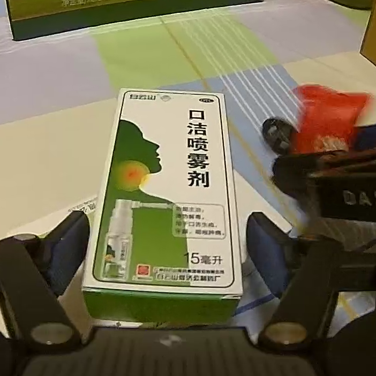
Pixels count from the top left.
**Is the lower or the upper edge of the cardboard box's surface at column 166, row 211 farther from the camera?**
the upper edge

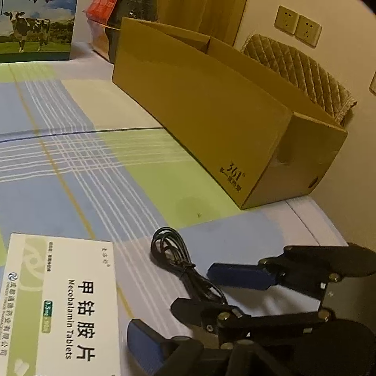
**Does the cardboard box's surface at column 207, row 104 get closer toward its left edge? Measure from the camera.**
no

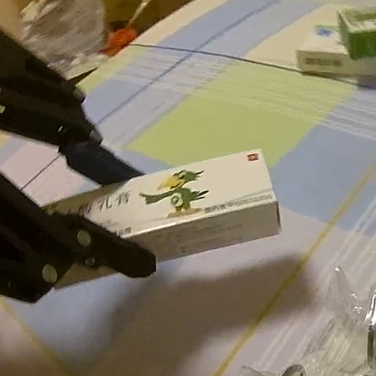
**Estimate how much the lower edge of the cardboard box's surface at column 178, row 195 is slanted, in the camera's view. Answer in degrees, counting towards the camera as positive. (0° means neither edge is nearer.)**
44

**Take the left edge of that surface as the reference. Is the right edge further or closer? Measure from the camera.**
closer

